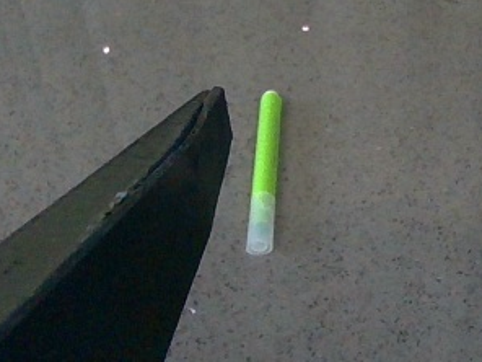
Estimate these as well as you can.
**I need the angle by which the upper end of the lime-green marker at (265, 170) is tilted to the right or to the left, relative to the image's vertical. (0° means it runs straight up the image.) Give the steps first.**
Ends: upper (272, 91); lower (257, 253)
Result: right by 5 deg

